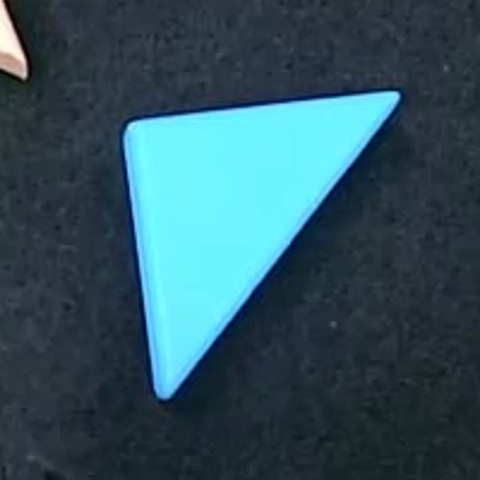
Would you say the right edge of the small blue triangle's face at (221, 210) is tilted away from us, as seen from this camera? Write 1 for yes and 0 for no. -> 1
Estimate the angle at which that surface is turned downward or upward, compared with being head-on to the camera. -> Up by 6 degrees.
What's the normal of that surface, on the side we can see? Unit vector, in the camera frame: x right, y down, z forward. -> (0.22, -0.08, -0.97)
